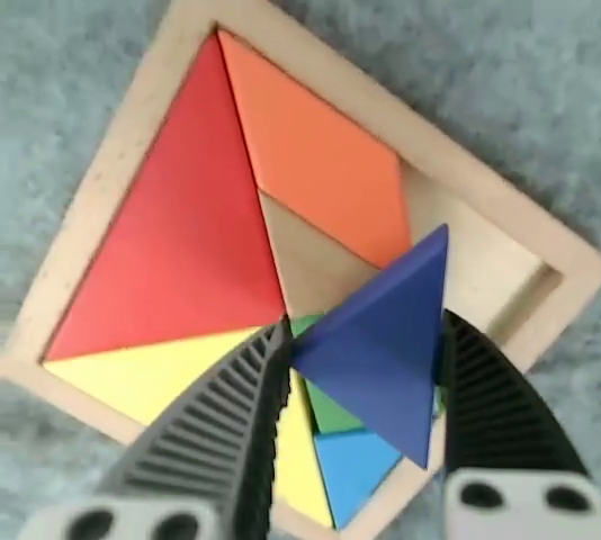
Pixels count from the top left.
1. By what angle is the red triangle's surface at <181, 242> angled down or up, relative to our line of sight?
15 degrees down
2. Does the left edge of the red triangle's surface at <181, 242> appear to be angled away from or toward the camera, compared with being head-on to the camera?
away
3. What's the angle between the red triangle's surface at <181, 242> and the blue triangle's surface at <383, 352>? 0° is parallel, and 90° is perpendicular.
9 degrees
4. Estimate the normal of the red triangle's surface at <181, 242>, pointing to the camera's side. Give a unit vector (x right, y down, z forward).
(-0.13, 0.30, -0.95)
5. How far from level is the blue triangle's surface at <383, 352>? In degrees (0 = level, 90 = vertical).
9 degrees
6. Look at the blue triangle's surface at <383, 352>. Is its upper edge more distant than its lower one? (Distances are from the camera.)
no
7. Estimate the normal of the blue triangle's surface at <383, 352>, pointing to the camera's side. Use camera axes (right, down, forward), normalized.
(-0.15, 0.45, -0.88)
